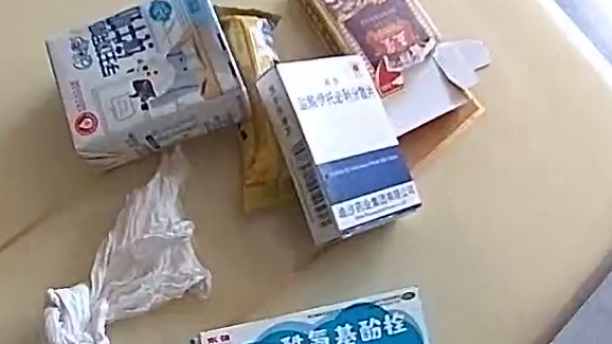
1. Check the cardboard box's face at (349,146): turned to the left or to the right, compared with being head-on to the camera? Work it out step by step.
Normal (right, down, forward): (0.57, -0.33, -0.75)
Result: to the right
